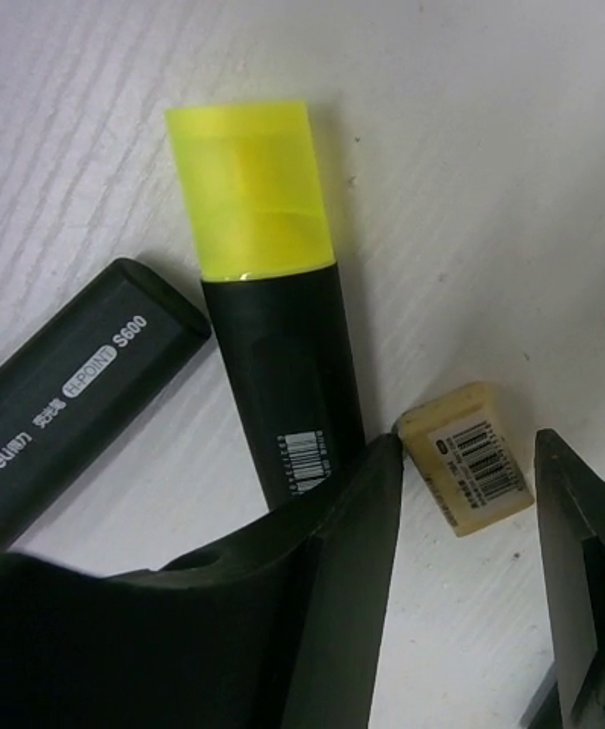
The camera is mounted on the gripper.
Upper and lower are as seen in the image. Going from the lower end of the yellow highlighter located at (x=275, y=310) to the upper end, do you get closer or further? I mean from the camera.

closer

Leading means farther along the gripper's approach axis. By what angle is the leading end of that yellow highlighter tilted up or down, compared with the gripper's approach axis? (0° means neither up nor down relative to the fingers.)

62 deg up

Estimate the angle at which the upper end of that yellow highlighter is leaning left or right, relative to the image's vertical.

12 deg left

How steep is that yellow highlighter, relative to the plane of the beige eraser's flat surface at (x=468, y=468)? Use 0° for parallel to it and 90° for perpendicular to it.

1 deg

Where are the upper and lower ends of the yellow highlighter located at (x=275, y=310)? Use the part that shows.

(x=232, y=104) and (x=315, y=498)

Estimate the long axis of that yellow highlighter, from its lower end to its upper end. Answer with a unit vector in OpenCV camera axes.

(-0.18, -0.93, -0.32)

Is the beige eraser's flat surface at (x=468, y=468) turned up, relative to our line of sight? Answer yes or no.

no

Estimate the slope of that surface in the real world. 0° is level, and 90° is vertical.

1 deg

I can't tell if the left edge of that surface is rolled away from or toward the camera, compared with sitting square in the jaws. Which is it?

toward

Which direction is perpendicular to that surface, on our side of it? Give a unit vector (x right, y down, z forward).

(-0.14, 0.34, -0.93)

